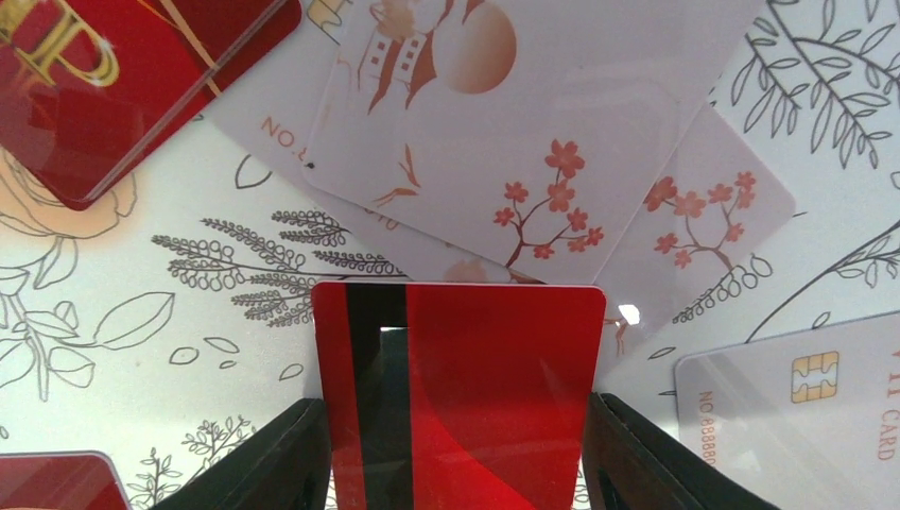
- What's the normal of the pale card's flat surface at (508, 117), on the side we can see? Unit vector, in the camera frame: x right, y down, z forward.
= (-0.01, 0.36, -0.93)
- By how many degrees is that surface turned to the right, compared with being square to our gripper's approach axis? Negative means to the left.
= 1
